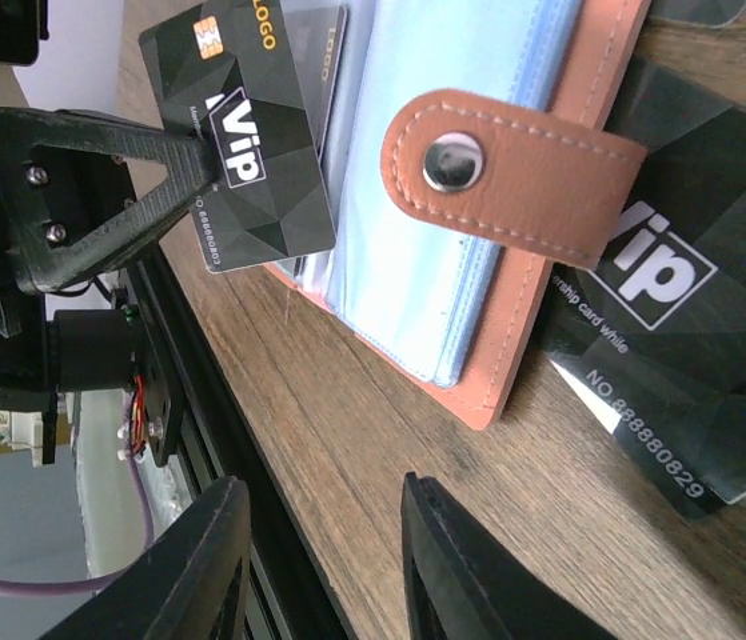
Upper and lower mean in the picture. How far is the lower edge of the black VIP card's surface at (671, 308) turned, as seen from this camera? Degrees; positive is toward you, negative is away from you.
-1
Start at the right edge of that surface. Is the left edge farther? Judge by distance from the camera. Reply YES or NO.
YES
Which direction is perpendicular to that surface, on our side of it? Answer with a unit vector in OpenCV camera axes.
[-0.80, 0.03, -0.60]
